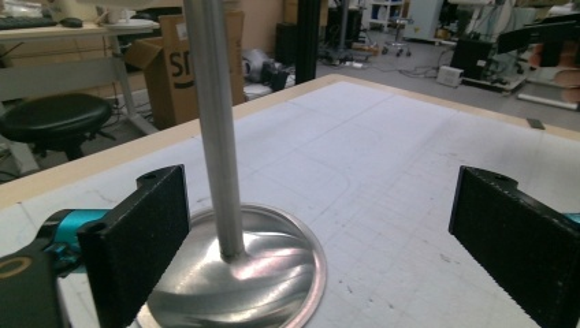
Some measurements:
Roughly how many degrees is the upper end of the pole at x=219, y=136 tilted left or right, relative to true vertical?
1° left
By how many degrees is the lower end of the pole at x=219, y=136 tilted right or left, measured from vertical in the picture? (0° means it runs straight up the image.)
6° right
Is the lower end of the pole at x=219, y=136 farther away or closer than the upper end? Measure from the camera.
farther away
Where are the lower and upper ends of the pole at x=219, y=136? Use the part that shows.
x=232, y=261 and x=204, y=0
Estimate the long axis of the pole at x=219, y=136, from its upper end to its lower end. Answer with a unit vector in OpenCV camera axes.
x=-0.03, y=0.86, z=0.52
